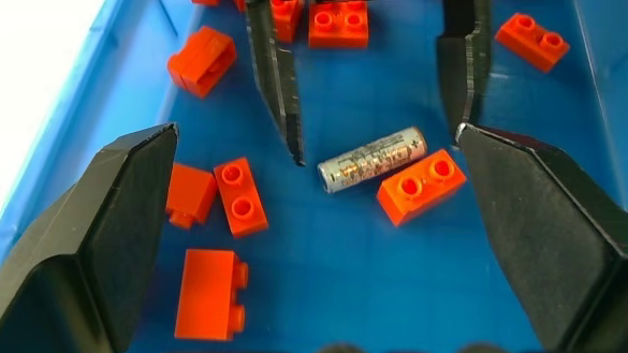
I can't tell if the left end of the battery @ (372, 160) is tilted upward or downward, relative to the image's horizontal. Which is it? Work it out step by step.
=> Ends: left (322, 182); right (423, 138)
Result: Down.
